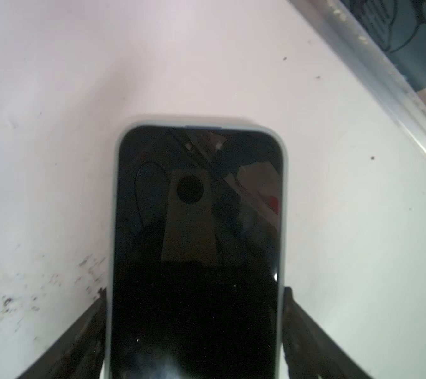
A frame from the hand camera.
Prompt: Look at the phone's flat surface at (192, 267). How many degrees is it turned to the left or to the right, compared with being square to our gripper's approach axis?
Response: 2° to the right

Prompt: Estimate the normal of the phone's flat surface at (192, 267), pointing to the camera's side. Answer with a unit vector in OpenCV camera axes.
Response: [0.12, -0.03, -0.99]

